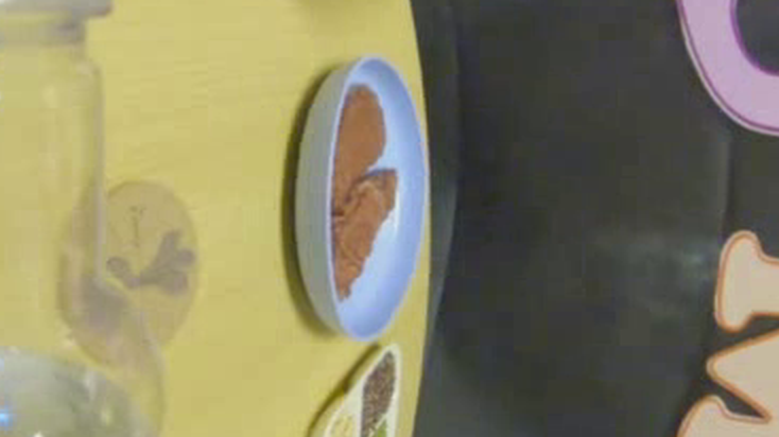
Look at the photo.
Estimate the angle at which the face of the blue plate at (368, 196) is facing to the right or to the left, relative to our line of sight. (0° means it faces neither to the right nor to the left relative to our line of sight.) Right by 70°.
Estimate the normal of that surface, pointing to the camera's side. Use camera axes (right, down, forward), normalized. [0.95, 0.07, -0.32]
